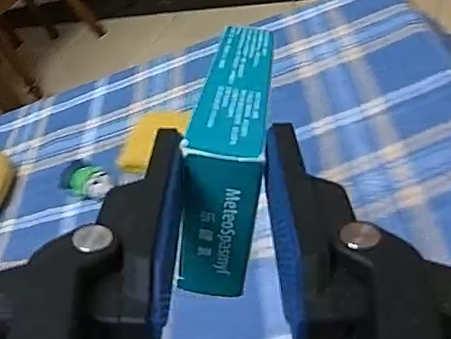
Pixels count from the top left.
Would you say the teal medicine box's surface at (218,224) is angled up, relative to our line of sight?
no

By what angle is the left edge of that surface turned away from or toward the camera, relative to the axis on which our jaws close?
away by 2 degrees

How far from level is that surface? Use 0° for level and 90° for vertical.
75 degrees

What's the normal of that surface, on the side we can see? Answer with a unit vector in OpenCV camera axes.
x=-0.02, y=0.49, z=-0.87

